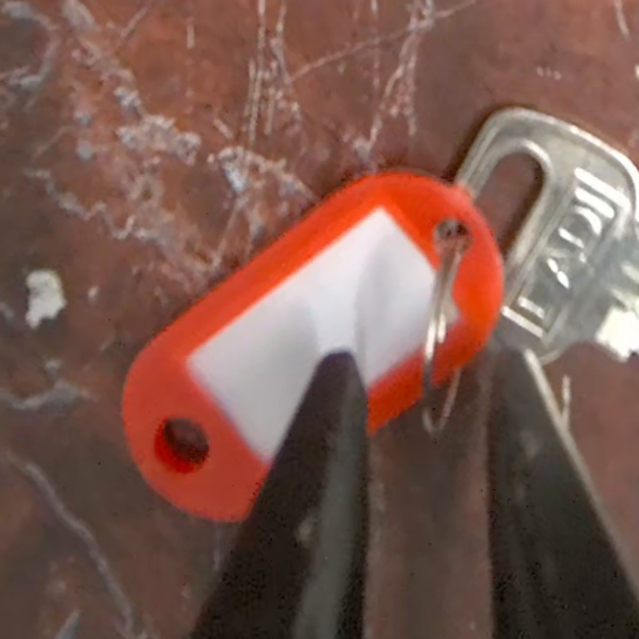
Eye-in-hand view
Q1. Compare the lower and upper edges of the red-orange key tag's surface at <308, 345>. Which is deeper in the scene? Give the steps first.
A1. Normal (right, down, forward): (-0.16, 0.50, -0.85)
Result: lower

